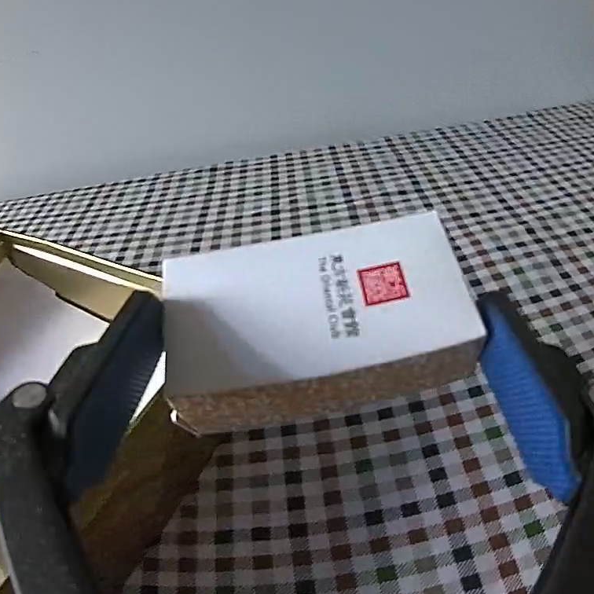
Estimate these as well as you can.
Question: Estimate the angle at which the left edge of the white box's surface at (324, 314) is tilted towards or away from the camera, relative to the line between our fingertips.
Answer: 8° away

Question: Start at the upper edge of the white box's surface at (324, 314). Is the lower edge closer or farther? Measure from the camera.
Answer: closer

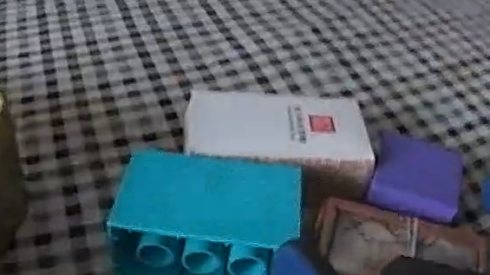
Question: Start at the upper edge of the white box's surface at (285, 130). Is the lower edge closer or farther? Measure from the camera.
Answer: closer

